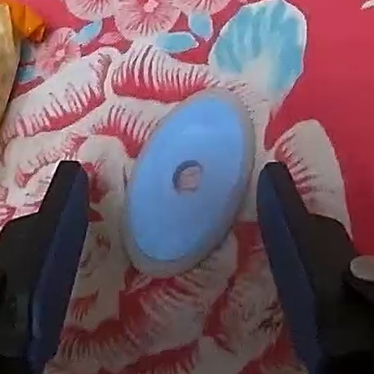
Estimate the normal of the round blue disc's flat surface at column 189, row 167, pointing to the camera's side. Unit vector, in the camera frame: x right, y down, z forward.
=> x=-0.11, y=-0.29, z=-0.95
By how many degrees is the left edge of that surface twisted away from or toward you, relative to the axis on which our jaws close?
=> Away from me by 8 deg
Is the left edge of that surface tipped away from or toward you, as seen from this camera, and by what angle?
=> Away from me by 7 deg
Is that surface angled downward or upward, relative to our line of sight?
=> Upward
